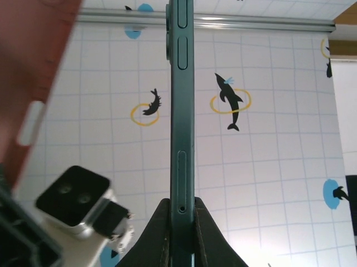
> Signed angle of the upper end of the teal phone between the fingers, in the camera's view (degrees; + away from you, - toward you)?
2
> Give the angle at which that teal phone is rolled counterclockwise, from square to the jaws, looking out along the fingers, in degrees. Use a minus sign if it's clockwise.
0
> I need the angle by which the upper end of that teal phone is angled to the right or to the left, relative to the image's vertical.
0 degrees
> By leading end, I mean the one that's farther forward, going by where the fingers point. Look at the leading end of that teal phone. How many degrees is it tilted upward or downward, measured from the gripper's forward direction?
61 degrees up
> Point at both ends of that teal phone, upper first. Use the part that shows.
[181, 0] and [183, 266]
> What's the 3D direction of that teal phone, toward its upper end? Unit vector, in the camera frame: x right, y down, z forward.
x=-0.01, y=-1.00, z=0.03
